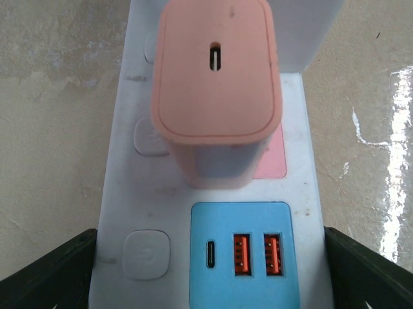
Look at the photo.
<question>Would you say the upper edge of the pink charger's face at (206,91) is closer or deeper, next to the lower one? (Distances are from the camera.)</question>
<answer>deeper</answer>
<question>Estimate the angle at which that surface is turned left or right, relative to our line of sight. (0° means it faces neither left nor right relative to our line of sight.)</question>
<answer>4° left</answer>
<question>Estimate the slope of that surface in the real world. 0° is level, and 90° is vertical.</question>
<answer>11°</answer>
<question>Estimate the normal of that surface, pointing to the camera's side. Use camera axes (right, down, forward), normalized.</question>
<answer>(-0.07, -0.34, -0.94)</answer>
